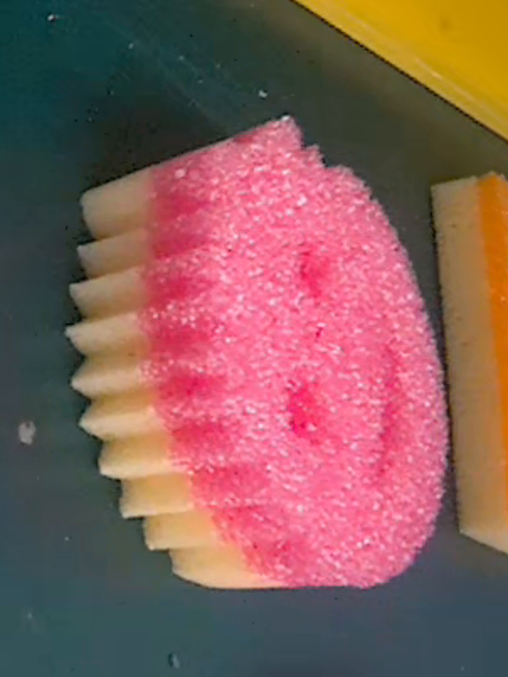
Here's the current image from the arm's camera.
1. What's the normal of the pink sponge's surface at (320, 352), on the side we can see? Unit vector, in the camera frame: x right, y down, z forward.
[0.84, -0.17, -0.51]
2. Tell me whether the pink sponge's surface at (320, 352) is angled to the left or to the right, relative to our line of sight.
right
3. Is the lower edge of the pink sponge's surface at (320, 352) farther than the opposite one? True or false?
false
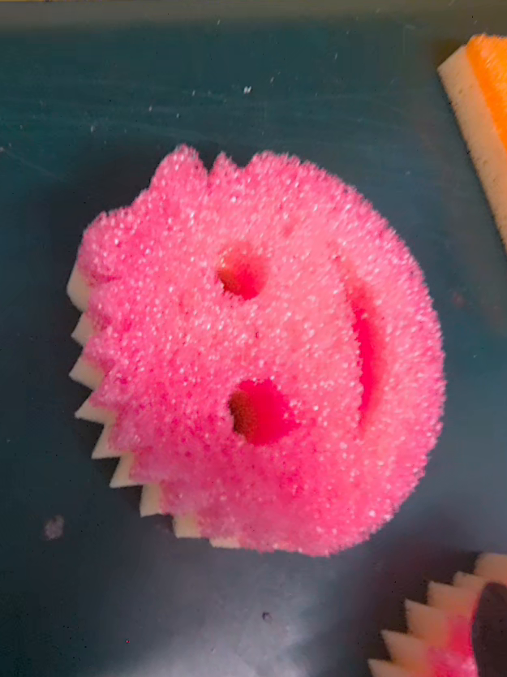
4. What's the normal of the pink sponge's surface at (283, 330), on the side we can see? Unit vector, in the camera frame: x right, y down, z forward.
[0.40, -0.22, -0.89]
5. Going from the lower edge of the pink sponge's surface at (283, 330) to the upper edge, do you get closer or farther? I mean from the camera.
farther
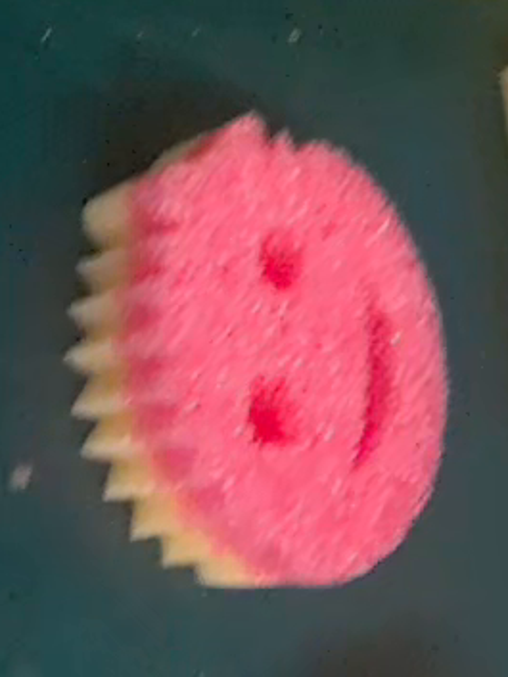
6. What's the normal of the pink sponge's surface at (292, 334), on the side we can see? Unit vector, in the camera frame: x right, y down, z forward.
[0.62, -0.11, -0.77]
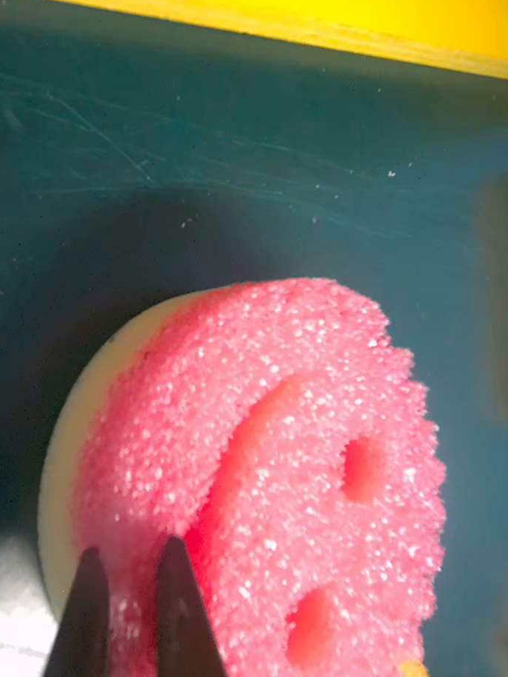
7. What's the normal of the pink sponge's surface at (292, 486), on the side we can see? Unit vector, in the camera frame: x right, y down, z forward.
[0.69, -0.03, -0.72]
